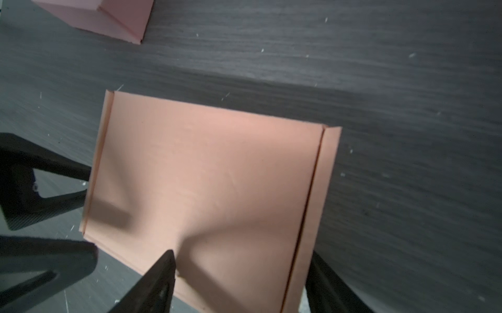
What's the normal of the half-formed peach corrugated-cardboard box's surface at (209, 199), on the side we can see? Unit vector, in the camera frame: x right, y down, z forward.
x=-0.30, y=-0.08, z=-0.95
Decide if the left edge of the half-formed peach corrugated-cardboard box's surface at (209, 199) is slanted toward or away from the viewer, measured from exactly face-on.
away
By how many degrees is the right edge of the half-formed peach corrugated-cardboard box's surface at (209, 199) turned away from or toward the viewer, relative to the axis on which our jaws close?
toward by 22 degrees
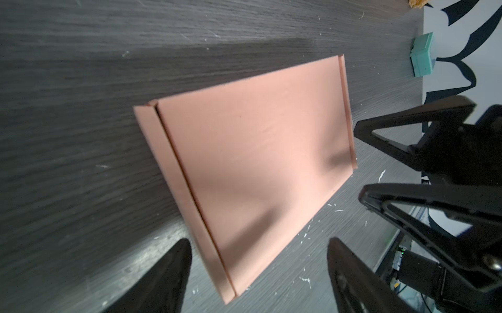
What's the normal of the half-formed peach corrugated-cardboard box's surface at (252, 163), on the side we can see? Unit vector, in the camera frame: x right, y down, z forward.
x=0.56, y=0.08, z=-0.82
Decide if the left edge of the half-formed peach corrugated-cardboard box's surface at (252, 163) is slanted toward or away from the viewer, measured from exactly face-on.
toward
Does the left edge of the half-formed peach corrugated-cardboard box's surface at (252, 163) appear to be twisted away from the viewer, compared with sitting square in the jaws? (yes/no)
no
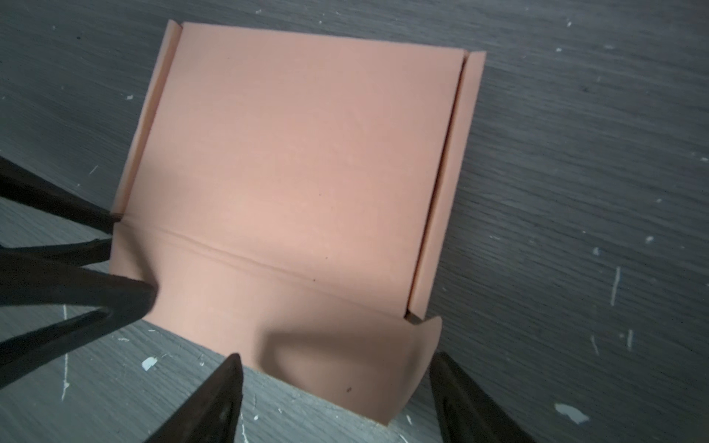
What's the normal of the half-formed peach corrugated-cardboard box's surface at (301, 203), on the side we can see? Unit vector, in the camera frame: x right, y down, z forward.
x=-0.14, y=-0.13, z=-0.98
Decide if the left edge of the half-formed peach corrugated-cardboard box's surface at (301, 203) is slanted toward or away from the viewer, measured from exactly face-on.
away
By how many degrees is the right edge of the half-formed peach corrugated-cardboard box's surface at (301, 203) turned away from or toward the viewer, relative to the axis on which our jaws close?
toward by 12 degrees
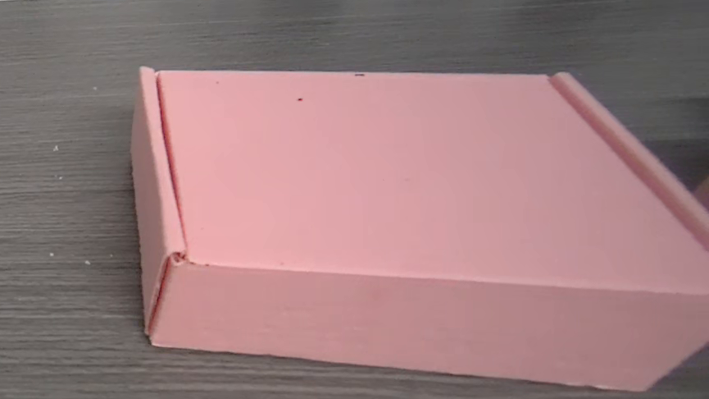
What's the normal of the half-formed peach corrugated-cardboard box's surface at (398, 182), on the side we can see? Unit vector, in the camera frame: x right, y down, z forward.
x=0.37, y=-0.72, z=-0.59
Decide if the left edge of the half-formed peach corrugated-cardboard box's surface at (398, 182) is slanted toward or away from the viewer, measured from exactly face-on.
toward
